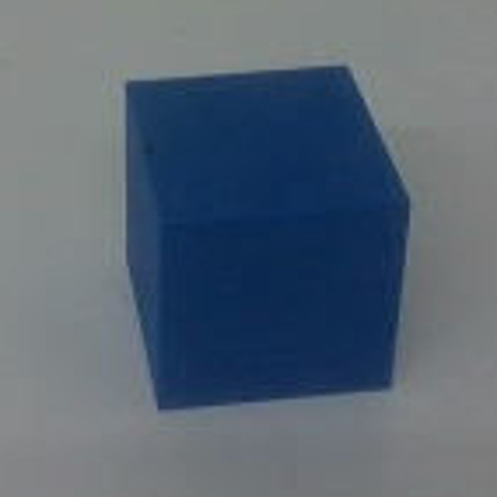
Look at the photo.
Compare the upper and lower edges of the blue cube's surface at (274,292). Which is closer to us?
Upper.
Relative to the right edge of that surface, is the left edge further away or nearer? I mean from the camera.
Nearer.
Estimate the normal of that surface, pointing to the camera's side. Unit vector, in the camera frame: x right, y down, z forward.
[0.18, 0.68, -0.72]
